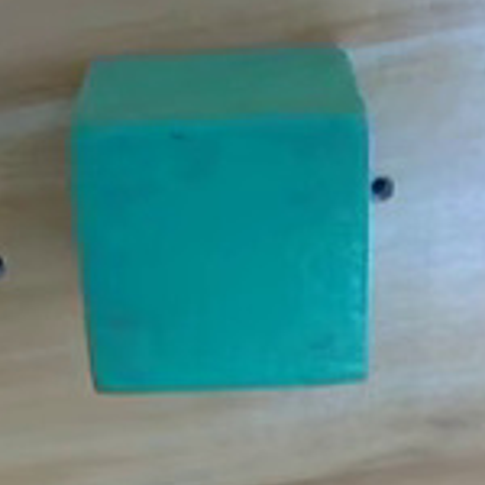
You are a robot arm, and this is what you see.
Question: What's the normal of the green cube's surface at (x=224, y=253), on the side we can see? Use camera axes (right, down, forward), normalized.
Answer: x=0.03, y=0.34, z=-0.94

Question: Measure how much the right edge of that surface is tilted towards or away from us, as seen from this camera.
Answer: 1° away

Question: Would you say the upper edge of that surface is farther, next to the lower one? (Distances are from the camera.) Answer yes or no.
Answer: no

